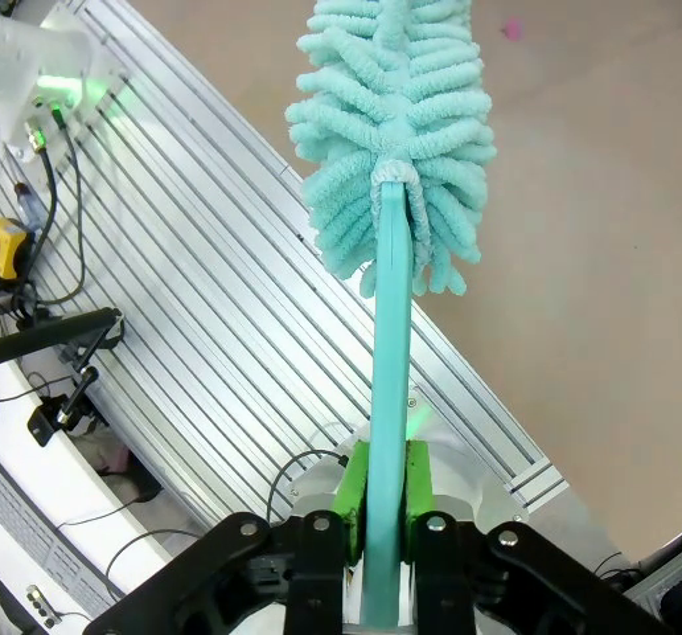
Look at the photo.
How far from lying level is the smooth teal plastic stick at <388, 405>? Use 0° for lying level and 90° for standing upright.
22°
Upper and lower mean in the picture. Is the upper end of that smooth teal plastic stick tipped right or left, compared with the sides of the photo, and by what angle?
2° right
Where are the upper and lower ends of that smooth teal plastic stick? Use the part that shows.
<395, 183> and <376, 627>
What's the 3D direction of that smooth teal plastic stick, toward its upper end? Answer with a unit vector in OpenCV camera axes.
x=0.05, y=-0.98, z=0.18
